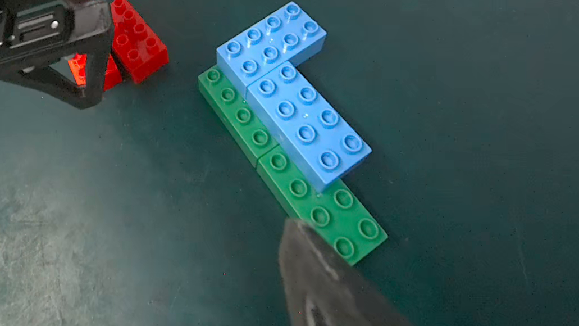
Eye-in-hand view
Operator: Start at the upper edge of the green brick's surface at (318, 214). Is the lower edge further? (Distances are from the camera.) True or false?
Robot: false
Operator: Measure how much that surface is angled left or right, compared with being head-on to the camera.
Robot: right by 12°
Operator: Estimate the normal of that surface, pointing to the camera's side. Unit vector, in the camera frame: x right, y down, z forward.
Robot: x=0.16, y=-0.26, z=-0.95
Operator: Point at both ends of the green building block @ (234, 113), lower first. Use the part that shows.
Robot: (267, 158) and (204, 71)
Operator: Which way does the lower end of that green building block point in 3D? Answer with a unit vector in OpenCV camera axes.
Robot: x=0.59, y=0.79, z=-0.12
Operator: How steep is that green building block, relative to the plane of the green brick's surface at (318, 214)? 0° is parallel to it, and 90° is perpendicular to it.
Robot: 1°
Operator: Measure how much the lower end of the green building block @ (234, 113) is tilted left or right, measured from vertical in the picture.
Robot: right by 36°
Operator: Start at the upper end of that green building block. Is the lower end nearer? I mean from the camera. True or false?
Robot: true
